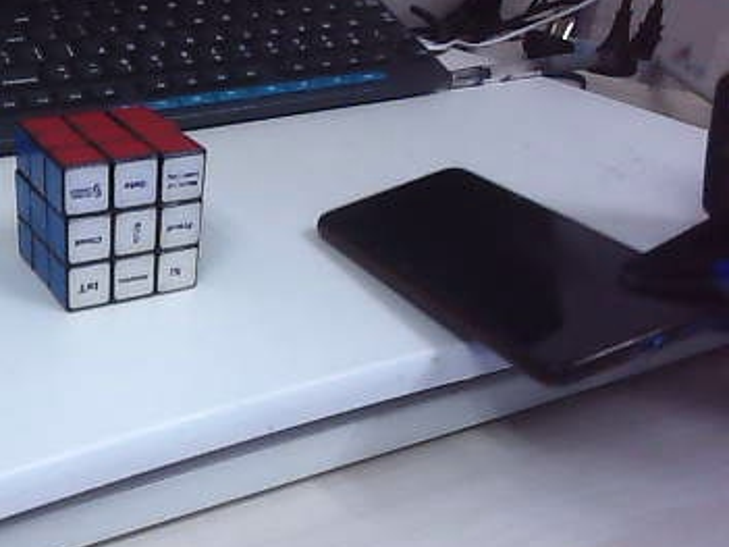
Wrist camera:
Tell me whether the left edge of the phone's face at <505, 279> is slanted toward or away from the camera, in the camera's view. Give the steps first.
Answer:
Normal (right, down, forward): x=0.11, y=-0.87, z=-0.47
Result: Toward.
